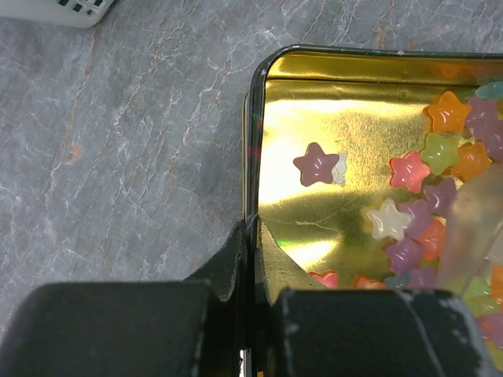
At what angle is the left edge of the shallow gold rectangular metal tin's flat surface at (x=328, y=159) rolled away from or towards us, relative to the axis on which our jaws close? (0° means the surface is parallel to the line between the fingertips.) towards us by 1 degree
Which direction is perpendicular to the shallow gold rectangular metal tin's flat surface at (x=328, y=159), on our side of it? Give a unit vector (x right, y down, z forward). (-0.01, 0.06, -1.00)
